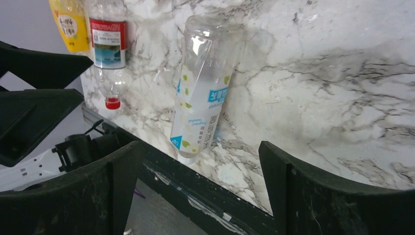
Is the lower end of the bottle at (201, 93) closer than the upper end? no
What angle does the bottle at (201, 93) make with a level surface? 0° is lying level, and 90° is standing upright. 3°
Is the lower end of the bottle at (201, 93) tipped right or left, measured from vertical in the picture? left
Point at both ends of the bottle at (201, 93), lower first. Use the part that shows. (185, 163) and (219, 18)
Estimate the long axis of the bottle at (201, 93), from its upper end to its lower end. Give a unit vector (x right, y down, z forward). x=-0.22, y=0.86, z=0.47
